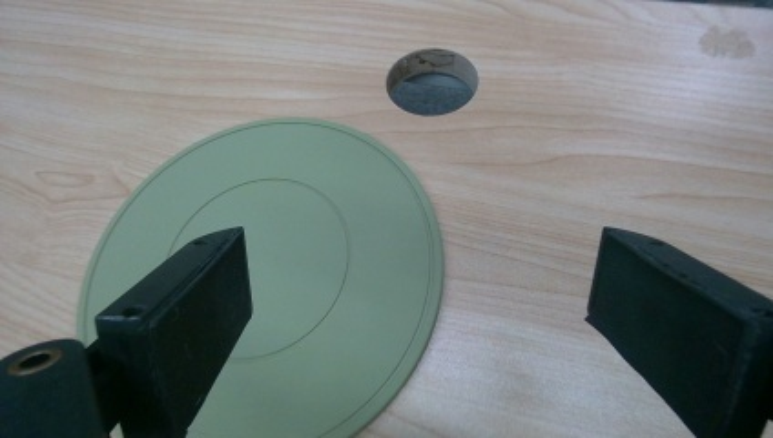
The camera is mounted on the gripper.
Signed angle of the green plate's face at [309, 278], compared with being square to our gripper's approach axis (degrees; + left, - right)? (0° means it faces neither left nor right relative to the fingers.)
9

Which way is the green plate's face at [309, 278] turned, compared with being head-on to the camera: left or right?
left

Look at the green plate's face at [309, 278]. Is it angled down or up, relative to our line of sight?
up

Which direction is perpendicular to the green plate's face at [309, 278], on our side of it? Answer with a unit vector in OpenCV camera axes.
[-0.10, -0.44, -0.89]

